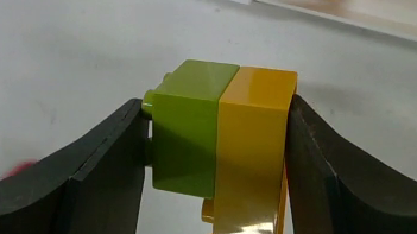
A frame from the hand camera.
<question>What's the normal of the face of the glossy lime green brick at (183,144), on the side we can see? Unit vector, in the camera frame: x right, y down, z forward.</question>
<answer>[-0.25, 0.40, -0.88]</answer>
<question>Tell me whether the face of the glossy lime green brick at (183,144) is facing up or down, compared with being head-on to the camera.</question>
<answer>down</answer>
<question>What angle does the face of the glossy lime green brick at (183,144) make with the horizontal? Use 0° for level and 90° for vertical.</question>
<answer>30°</answer>
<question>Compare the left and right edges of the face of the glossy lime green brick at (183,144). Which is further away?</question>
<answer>left</answer>
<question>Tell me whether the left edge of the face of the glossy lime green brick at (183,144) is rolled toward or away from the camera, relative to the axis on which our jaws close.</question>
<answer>away</answer>
